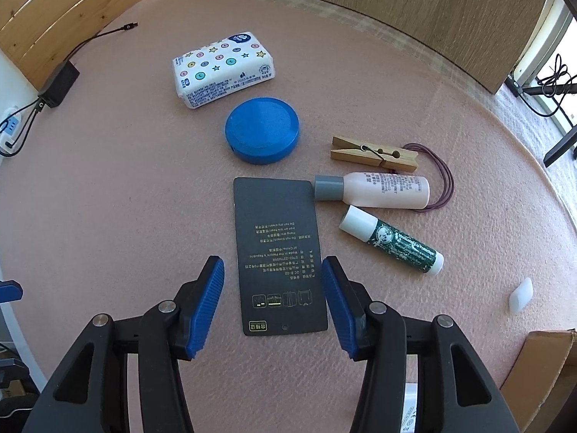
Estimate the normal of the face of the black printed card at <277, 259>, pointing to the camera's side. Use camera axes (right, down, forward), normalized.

[-0.03, -0.24, -0.97]

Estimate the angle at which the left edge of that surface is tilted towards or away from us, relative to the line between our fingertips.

away from us by 6 degrees

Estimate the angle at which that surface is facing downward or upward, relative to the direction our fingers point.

upward by 33 degrees

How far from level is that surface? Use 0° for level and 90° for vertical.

1 degree

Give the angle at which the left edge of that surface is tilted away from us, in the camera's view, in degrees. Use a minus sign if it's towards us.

4

